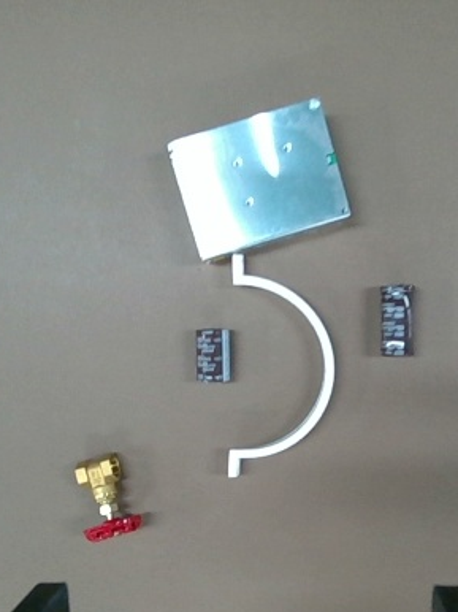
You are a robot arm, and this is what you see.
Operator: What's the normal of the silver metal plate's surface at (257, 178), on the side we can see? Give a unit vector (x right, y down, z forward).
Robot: x=-0.09, y=0.01, z=-1.00
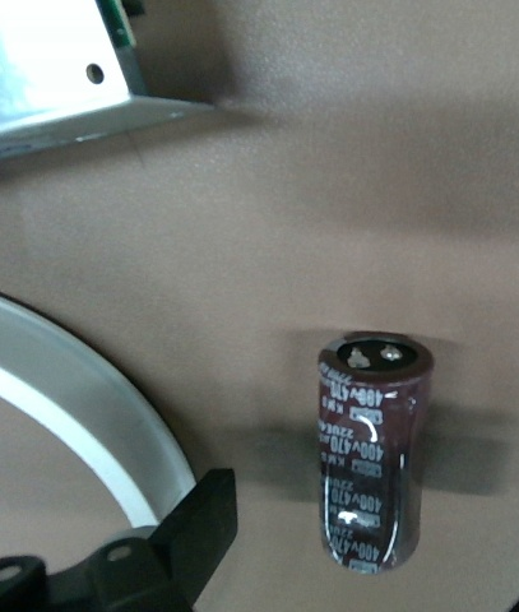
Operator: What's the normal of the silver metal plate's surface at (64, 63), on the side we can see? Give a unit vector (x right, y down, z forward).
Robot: x=-0.28, y=0.35, z=-0.89
